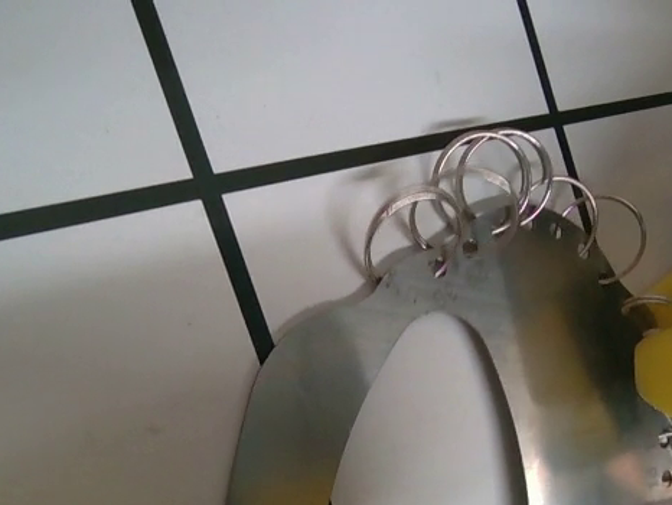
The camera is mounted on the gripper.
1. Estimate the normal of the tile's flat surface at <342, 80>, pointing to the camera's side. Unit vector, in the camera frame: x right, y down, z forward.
[0.45, -0.22, -0.86]
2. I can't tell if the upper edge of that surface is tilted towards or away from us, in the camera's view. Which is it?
away from us
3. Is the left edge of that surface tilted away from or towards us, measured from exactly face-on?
towards us
